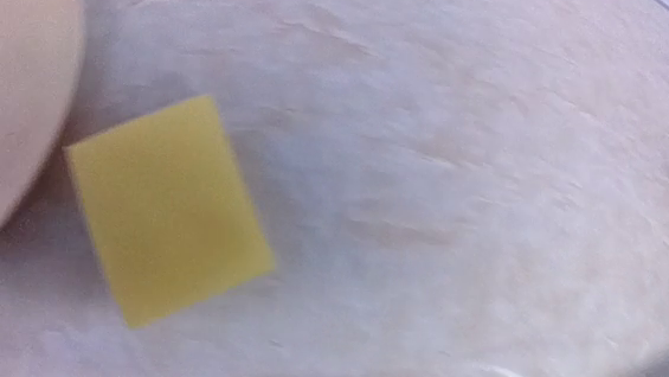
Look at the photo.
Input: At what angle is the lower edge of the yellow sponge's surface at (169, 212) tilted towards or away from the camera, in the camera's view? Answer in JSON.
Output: {"direction": "towards", "degrees": 9}
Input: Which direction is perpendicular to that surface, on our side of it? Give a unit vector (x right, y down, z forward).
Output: x=0.27, y=-0.21, z=-0.94
